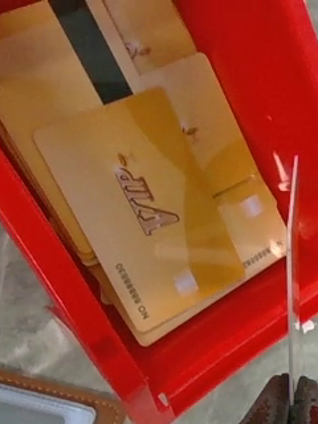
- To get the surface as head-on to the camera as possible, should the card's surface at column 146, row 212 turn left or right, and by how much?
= Turn it left by 15 degrees
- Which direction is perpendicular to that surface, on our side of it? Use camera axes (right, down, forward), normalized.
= (0.28, -0.05, -0.96)
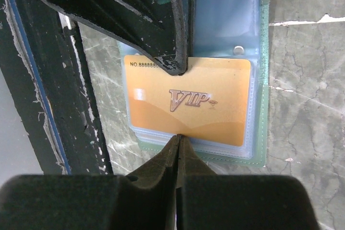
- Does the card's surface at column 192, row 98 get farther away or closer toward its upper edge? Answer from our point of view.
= Closer
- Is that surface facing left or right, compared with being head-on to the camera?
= Left
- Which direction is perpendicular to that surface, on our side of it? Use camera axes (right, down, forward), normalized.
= (-0.38, 0.38, -0.84)
